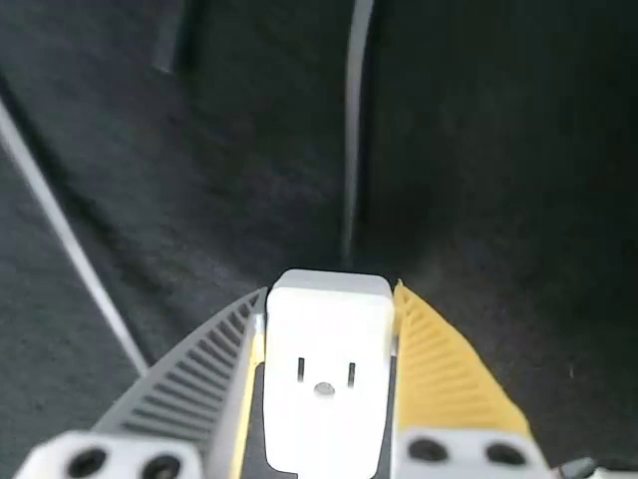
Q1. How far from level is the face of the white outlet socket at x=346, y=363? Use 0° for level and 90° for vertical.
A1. 10°

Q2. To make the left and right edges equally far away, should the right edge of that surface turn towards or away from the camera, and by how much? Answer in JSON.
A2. {"turn": "away", "degrees": 2}

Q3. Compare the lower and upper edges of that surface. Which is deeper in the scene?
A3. Lower

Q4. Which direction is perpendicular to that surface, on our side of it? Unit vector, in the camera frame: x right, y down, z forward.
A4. (-0.09, 0.30, -0.95)

